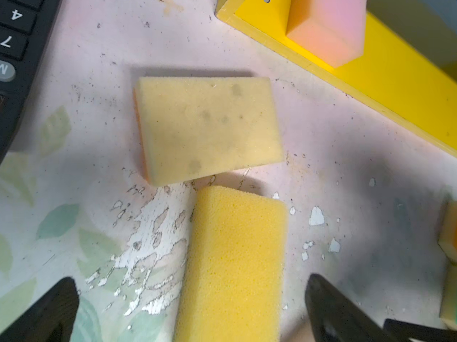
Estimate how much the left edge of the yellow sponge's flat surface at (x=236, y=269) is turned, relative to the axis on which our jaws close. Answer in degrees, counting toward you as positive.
22
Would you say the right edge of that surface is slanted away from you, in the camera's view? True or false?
true
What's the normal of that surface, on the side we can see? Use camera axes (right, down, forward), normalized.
[0.52, -0.08, -0.85]
